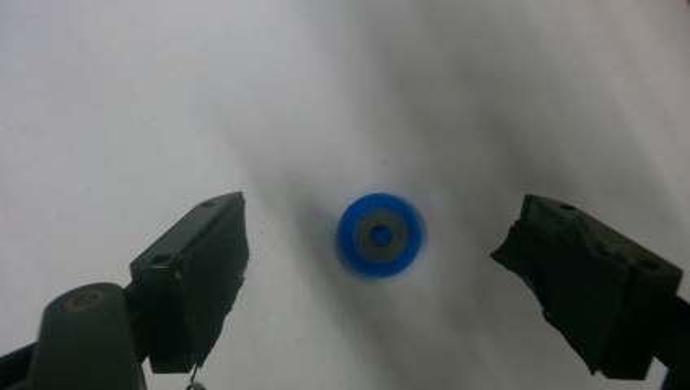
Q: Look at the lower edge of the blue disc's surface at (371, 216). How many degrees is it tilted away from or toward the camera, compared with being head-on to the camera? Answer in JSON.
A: {"direction": "away", "degrees": 4}
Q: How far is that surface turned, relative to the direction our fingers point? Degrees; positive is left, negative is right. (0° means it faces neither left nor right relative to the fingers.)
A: 2
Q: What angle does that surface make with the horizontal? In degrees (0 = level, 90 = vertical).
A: 3 degrees
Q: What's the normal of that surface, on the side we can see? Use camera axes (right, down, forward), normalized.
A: [-0.03, 0.01, -1.00]
